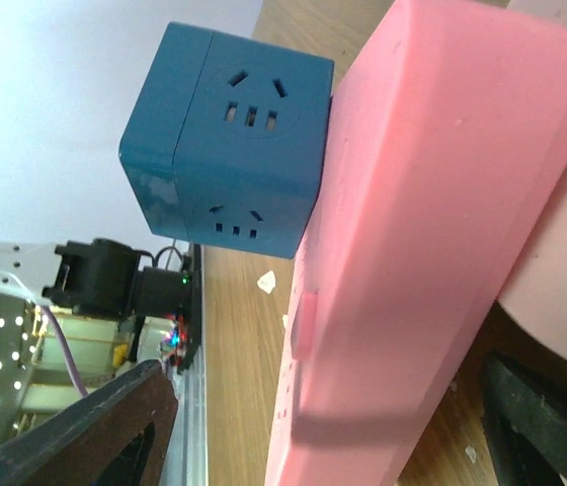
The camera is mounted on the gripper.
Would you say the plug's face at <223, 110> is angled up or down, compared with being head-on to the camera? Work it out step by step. Normal (right, down, forward): (0.09, -0.35, -0.93)
Result: up
